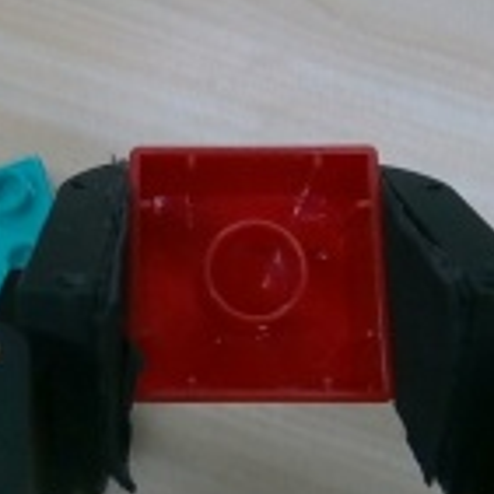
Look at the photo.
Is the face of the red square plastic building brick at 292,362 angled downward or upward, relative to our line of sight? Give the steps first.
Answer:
Normal (right, down, forward): (0.00, -0.32, -0.95)
Result: upward
